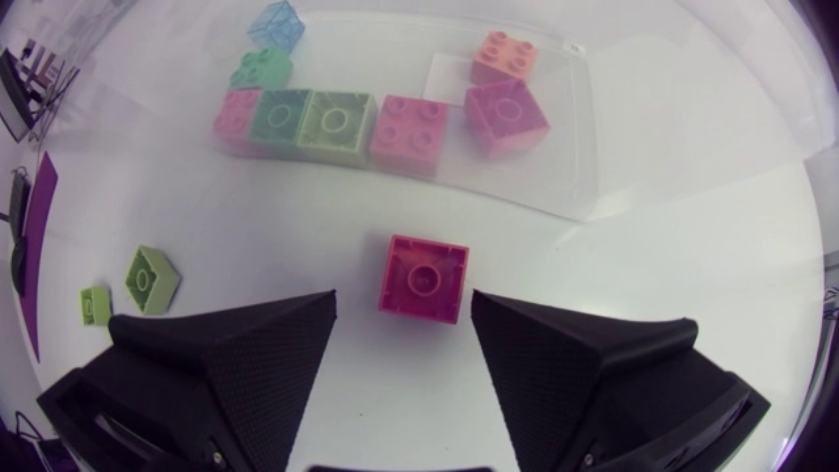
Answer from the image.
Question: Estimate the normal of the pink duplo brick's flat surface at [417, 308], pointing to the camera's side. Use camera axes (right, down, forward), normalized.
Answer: (-0.04, -0.17, -0.98)

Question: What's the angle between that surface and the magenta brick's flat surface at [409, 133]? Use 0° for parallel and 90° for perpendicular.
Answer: 6°

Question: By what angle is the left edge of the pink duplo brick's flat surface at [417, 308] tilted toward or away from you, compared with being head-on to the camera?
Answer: Away by 2°

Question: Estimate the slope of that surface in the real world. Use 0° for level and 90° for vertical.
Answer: 1°

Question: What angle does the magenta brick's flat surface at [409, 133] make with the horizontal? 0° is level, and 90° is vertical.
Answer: 7°

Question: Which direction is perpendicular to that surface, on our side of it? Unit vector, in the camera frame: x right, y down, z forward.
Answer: (-0.01, -0.07, -1.00)

